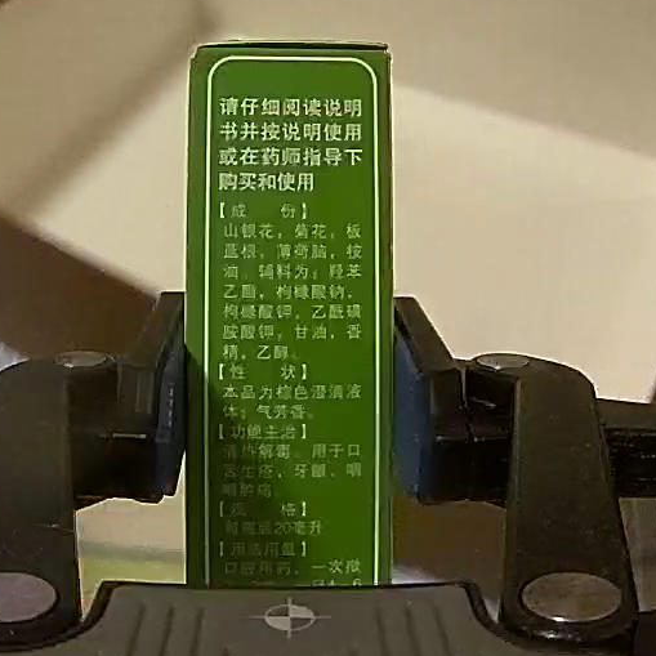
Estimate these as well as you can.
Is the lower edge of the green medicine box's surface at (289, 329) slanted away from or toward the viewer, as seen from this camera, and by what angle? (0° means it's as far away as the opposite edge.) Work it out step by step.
Normal (right, down, forward): (0.09, 0.02, -1.00)
Result: 1 degree away
